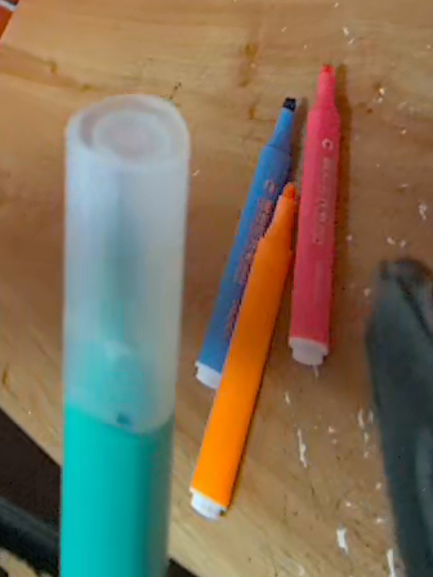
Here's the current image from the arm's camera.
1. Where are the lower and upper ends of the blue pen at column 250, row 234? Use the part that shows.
column 200, row 382 and column 295, row 100
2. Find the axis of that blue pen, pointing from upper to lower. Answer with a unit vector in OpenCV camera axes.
[-0.40, 0.91, -0.11]
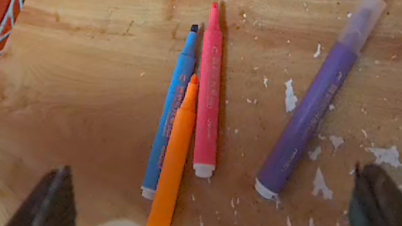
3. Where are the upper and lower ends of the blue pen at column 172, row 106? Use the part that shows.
column 198, row 25 and column 143, row 197
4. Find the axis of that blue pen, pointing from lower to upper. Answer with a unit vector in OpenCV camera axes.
[0.31, -0.94, 0.13]
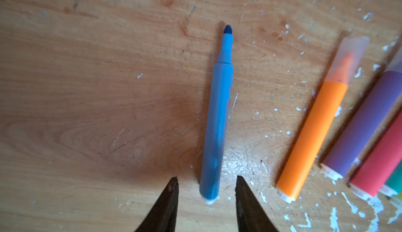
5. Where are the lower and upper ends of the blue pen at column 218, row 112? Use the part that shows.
column 207, row 204 and column 228, row 25
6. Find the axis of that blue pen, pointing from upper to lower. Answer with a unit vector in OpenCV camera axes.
[-0.11, 0.98, 0.17]
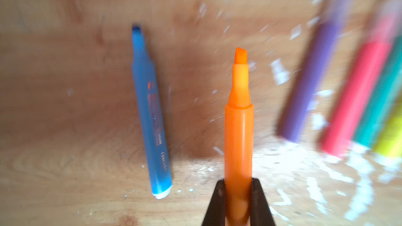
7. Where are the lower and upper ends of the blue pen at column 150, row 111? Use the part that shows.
column 163, row 197 and column 136, row 24
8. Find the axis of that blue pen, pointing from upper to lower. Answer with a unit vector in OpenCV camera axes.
[0.15, 0.98, 0.13]
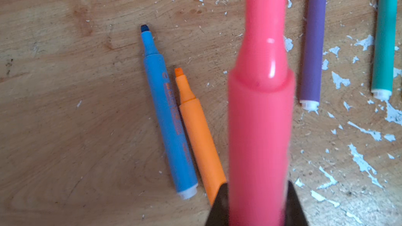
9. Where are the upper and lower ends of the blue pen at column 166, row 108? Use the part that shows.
column 144, row 24 and column 189, row 198
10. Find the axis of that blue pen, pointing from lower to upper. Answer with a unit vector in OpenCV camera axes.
[-0.31, -0.95, 0.06]
